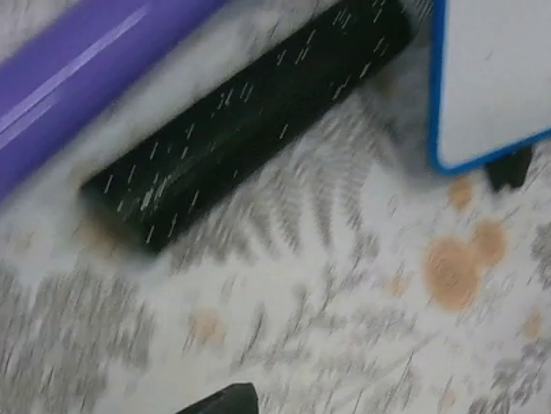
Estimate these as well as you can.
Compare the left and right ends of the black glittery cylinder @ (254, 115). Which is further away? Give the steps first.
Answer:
Ends: right (402, 6); left (107, 225)
Axis, left to right (right, down, forward): (0.67, -0.60, 0.43)
Result: right
